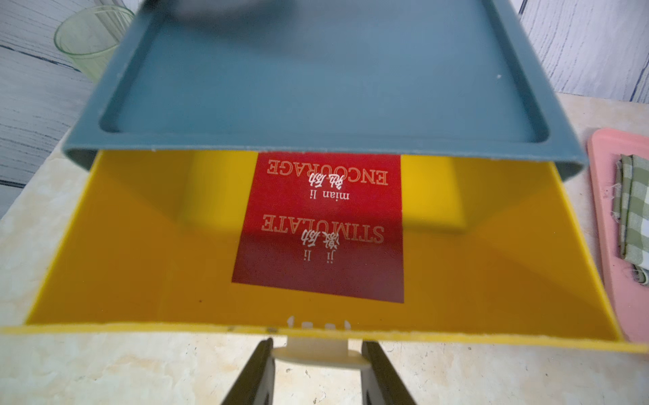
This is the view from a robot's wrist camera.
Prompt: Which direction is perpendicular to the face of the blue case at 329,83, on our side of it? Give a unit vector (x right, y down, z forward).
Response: (0.01, -0.44, -0.90)

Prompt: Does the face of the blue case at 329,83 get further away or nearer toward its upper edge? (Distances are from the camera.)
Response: further away

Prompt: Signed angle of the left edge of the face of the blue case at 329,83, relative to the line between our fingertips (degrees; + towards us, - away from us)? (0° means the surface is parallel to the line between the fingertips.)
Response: 0

